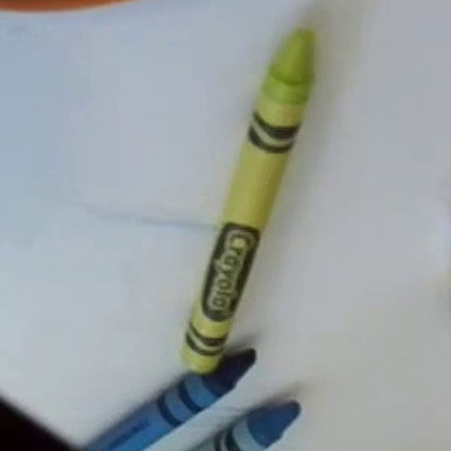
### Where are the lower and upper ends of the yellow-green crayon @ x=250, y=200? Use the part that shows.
x=195, y=371 and x=306, y=30

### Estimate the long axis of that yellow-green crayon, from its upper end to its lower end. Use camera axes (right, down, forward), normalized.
(-0.22, 0.71, 0.67)

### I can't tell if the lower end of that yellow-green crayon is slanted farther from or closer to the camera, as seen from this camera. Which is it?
Farther.

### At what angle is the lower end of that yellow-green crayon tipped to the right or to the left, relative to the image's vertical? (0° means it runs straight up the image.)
Left by 18 degrees.

